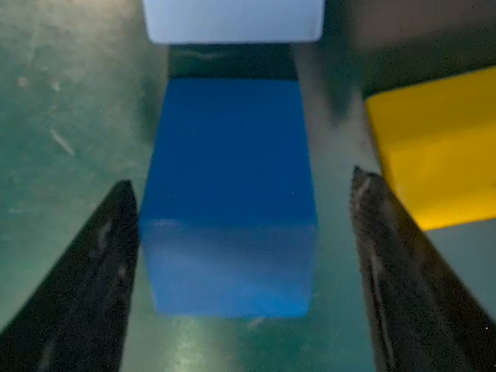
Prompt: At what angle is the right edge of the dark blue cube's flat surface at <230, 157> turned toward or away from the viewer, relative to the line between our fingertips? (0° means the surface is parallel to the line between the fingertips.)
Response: 0°

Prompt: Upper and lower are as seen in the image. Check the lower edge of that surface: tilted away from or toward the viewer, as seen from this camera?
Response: toward

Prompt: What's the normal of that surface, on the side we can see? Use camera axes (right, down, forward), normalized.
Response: x=0.02, y=-0.45, z=-0.89

